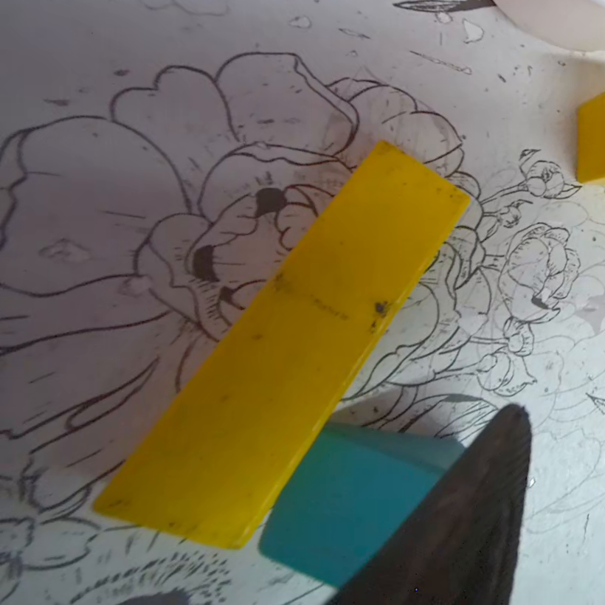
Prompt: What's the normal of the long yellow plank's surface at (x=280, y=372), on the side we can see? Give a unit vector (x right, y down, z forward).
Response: [-0.05, 0.05, -1.00]

